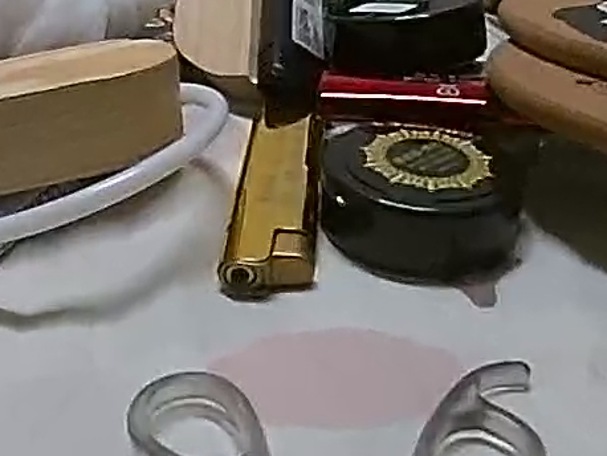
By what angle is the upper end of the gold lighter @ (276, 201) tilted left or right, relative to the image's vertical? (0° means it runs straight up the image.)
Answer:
right by 7 deg
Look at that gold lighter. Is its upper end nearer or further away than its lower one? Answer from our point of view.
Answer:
further away
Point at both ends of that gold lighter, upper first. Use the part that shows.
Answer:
(288, 103) and (265, 300)
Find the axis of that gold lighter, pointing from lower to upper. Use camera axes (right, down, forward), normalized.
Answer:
[0.04, -0.57, 0.82]
